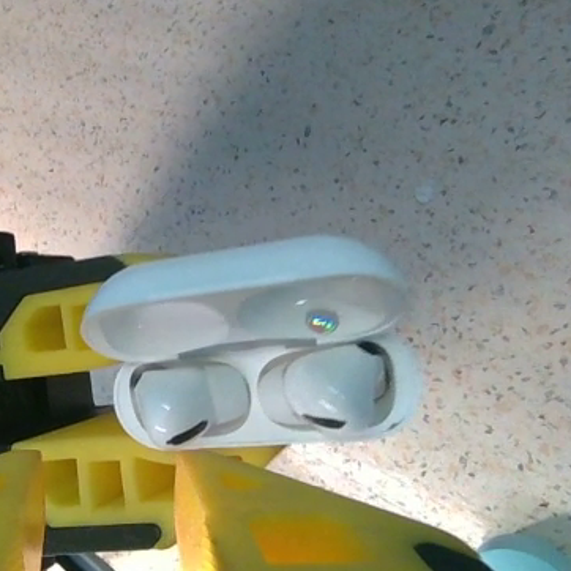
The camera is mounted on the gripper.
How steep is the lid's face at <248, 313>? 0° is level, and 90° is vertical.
53°
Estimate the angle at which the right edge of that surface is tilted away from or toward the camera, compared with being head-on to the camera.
away by 1°
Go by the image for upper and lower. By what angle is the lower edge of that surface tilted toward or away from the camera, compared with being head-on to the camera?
away by 52°
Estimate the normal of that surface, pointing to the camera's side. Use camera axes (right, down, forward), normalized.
x=0.05, y=0.77, z=-0.64
